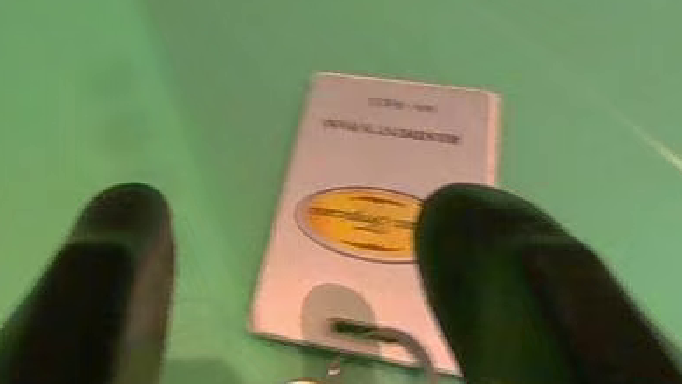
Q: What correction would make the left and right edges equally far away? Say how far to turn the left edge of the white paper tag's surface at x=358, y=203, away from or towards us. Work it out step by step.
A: Normal (right, down, forward): [0.00, -0.57, -0.82]
Result: turn it 1 degree away from us
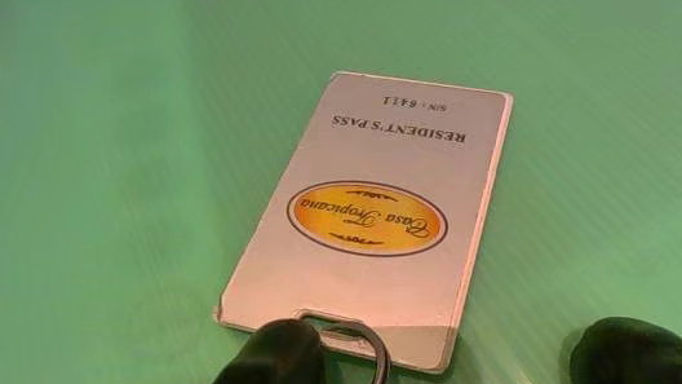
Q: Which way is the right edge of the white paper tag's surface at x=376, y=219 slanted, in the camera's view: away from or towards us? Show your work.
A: Normal (right, down, forward): [-0.19, -0.64, -0.74]
Result: towards us
